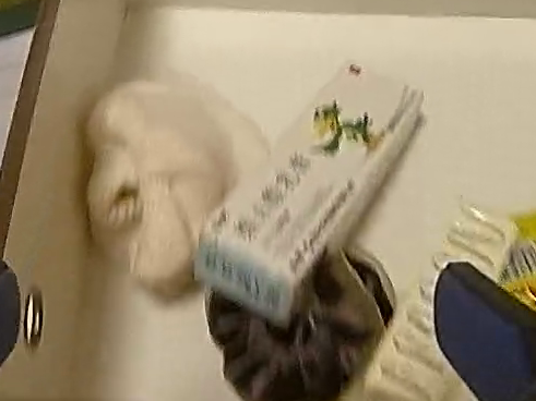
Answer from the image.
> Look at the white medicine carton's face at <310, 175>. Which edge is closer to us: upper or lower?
lower
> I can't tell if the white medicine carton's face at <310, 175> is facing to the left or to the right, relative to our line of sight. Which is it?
right
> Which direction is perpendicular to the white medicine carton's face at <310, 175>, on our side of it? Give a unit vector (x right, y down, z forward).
x=0.18, y=-0.65, z=-0.74
